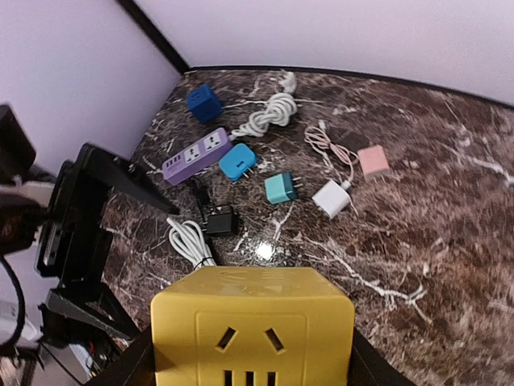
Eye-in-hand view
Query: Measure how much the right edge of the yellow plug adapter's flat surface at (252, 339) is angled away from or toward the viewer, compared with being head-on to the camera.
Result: 2° toward
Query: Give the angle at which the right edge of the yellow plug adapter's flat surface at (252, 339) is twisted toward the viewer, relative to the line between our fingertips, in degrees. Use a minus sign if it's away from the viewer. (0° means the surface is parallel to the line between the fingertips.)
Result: 2
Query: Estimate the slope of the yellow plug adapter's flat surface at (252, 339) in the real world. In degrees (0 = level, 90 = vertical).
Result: 28°
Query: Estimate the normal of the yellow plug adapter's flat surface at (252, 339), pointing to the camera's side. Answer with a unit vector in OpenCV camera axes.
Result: [-0.02, -0.14, -0.99]
